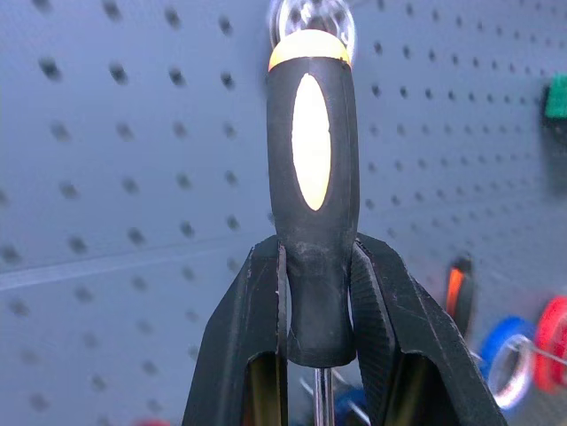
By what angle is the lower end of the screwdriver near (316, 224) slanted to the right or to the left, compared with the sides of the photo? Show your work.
Ends: lower (325, 425); upper (307, 29)
Result: 3 deg right

